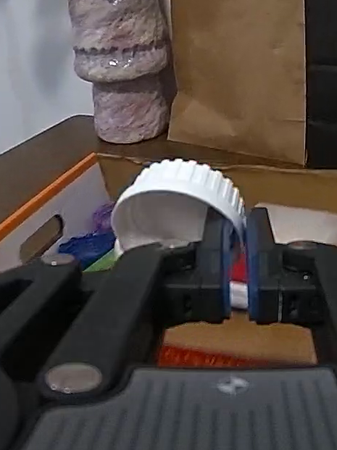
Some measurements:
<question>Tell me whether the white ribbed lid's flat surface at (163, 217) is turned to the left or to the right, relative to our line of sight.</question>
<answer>To the left.</answer>
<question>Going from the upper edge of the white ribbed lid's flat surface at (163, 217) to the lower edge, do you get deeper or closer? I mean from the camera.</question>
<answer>Deeper.</answer>
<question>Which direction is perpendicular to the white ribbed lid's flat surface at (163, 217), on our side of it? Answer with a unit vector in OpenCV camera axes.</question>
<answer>[-0.35, 0.58, -0.73]</answer>
